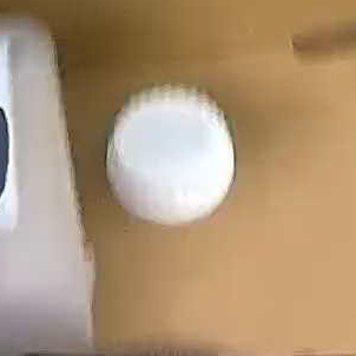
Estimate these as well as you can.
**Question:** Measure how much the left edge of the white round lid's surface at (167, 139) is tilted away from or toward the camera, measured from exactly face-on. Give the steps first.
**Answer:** Normal (right, down, forward): [0.04, -0.33, -0.94]
Result: toward by 2°

